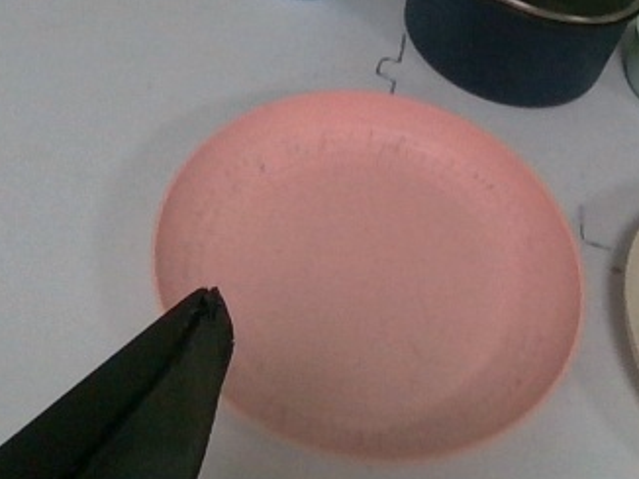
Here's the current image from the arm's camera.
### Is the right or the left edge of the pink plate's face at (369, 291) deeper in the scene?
the right edge

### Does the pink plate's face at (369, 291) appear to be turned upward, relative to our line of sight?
yes

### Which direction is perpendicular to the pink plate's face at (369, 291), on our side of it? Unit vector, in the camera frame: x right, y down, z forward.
[0.14, -0.56, -0.82]

